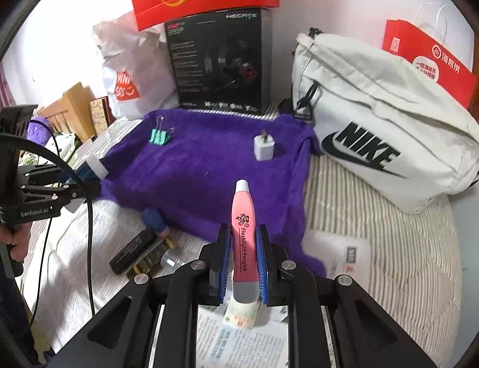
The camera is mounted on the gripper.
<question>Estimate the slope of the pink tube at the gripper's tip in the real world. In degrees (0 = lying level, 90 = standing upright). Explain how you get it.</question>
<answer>Ends: upper (241, 180); lower (246, 303)
Axis, lower to upper (right, down, forward): [-0.02, -0.84, 0.54]
Up: [-0.06, -0.64, -0.77]
Result: 7°</answer>
